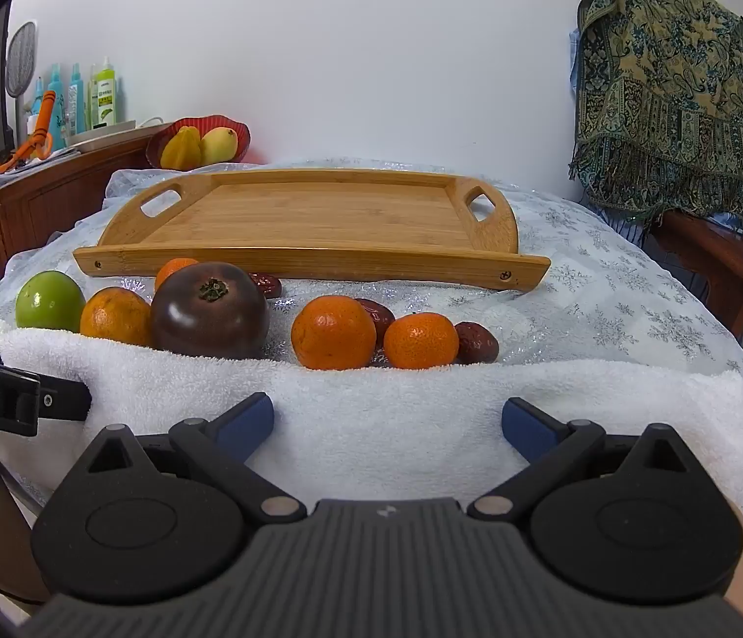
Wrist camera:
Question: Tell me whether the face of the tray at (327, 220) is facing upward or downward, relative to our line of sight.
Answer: up

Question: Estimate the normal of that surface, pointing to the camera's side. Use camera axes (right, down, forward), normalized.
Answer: x=0.02, y=-0.83, z=-0.56

